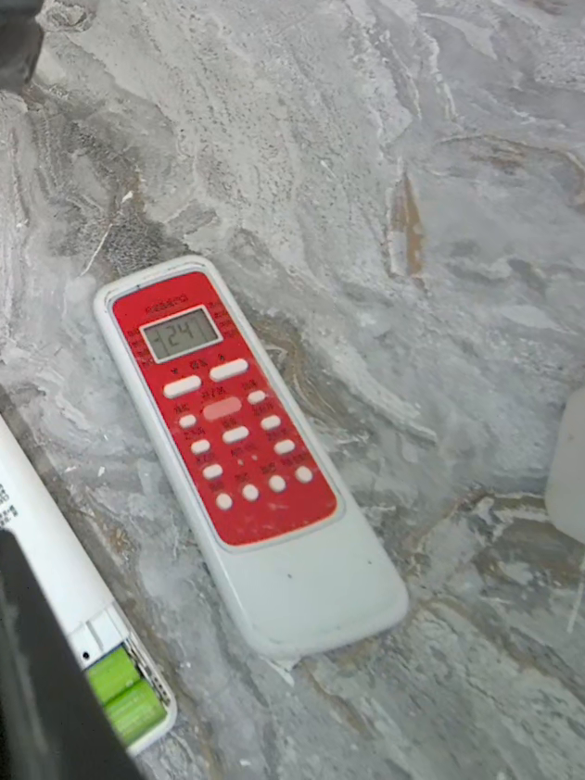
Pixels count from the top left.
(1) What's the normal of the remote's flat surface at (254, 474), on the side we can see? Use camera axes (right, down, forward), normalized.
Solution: [0.26, -0.30, -0.92]
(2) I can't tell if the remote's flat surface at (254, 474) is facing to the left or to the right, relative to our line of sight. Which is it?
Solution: to the right
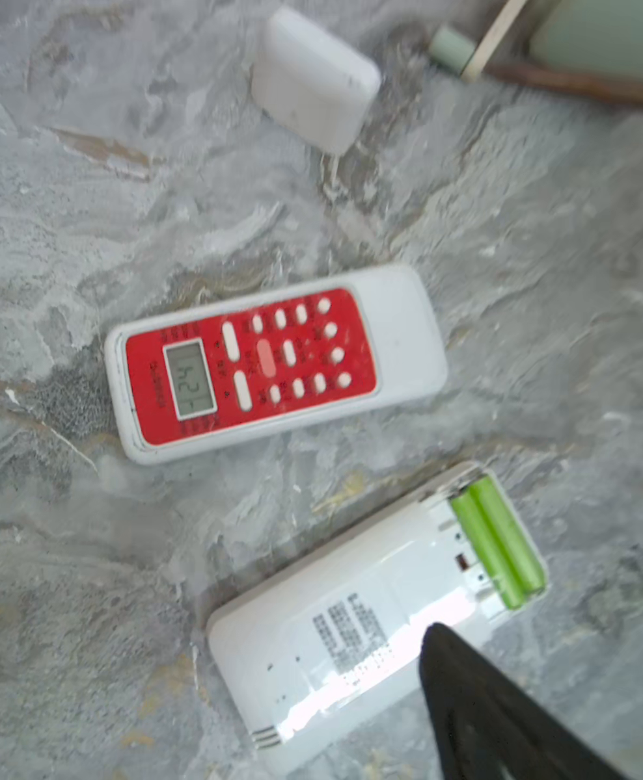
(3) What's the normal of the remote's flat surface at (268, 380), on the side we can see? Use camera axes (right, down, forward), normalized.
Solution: [0.29, -0.19, -0.94]
